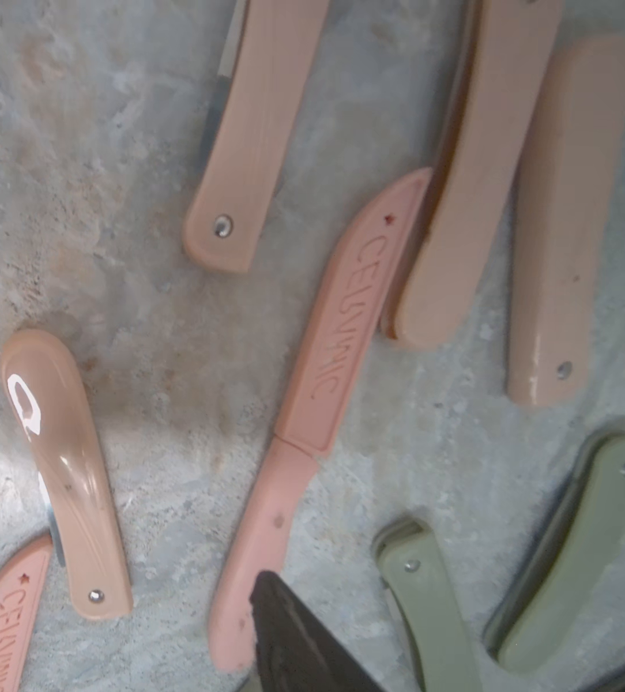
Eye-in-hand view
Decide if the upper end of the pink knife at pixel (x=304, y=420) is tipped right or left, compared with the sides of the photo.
Right.
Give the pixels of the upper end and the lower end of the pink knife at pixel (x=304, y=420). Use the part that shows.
(x=403, y=165) and (x=210, y=662)
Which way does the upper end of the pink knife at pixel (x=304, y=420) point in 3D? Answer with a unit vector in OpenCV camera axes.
(0.34, -0.94, 0.01)
